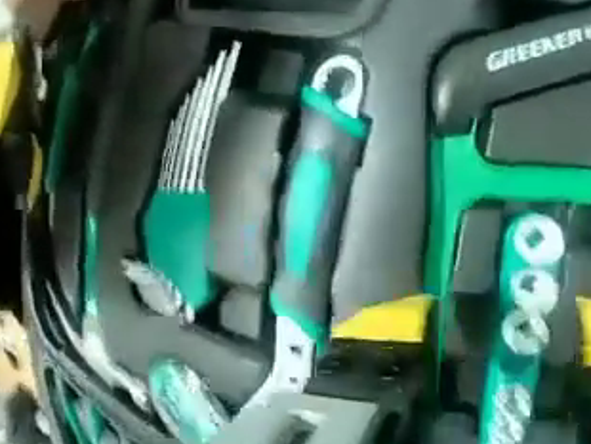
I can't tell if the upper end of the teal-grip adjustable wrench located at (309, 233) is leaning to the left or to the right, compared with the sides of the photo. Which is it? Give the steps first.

Ends: upper (348, 53); lower (296, 413)
Result: Right.

